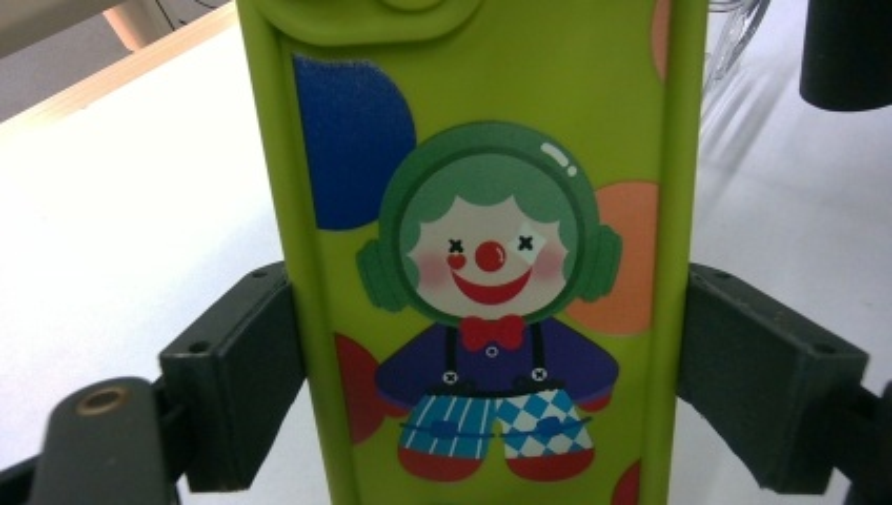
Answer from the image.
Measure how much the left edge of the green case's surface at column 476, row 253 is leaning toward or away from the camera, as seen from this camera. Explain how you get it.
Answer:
Normal (right, down, forward): x=0.01, y=0.21, z=-0.98
Result: Toward the camera by 4 degrees.
